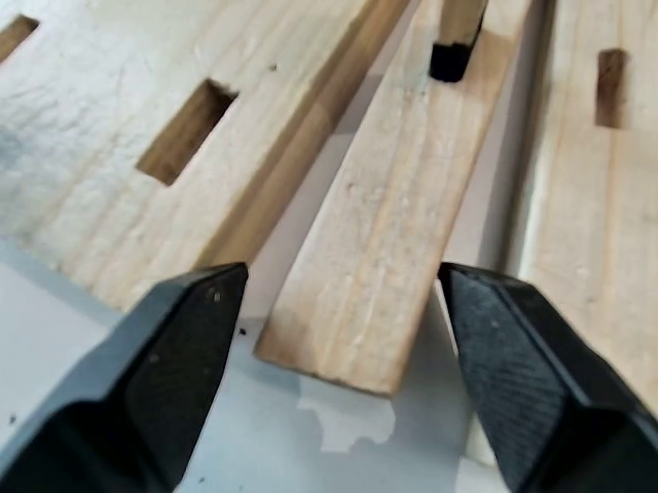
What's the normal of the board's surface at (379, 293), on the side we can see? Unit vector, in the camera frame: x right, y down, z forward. (-0.11, -0.36, -0.93)
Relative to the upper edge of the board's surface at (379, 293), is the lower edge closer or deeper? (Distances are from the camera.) Closer.
